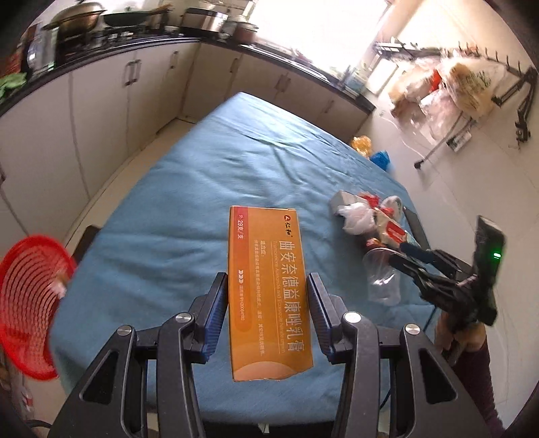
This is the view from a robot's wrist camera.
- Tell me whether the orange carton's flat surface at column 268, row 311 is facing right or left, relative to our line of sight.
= right
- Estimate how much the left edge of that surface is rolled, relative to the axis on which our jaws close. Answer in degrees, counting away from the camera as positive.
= -14
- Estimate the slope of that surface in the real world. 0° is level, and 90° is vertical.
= 11°
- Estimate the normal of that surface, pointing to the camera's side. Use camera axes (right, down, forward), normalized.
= x=0.26, y=-0.53, z=-0.81
